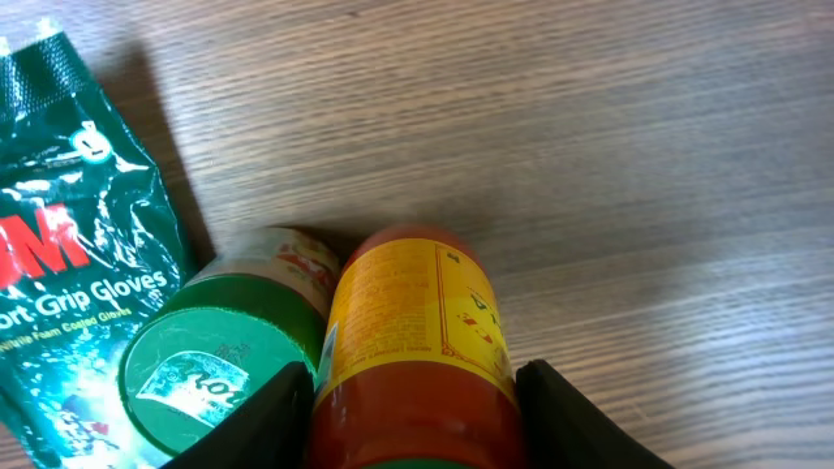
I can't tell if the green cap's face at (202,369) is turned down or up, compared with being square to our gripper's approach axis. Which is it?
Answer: Up.
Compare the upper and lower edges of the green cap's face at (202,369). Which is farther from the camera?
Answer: Lower.
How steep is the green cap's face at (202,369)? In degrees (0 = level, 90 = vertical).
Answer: 2 degrees.
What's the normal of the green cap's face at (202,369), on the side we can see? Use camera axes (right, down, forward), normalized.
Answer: [0.00, 0.29, -0.96]
